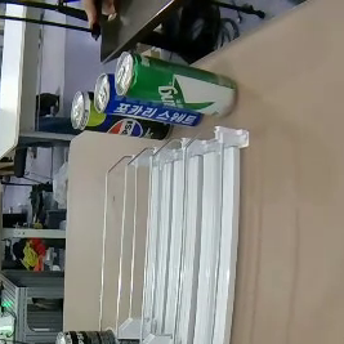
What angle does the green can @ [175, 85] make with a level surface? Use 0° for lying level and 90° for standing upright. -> 85 deg
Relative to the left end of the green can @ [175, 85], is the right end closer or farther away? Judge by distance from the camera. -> Farther away
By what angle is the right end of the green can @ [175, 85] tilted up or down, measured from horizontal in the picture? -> Down by 13 deg
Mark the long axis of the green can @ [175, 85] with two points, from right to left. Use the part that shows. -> [234, 100] and [115, 73]
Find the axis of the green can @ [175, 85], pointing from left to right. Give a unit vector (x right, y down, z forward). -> [0.90, 0.14, 0.42]
